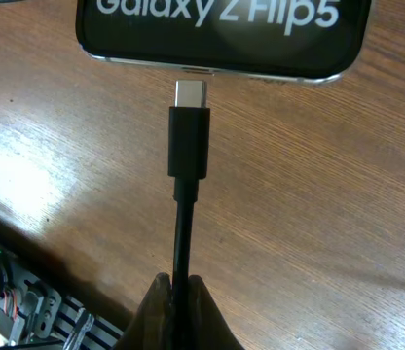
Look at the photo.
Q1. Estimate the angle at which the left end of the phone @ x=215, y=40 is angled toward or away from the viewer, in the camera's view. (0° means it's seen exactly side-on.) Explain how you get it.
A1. Ends: left x=76, y=35; right x=361, y=47
Axis, right to left (right, down, forward): (-0.98, -0.14, 0.17)
Result: away from the viewer by 12°

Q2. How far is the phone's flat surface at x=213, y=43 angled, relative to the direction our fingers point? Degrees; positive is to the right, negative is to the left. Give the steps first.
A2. Normal (right, down, forward): (-0.19, 0.17, -0.97)
Fingers: (-0.05, -0.42, 0.91)
Result: -14

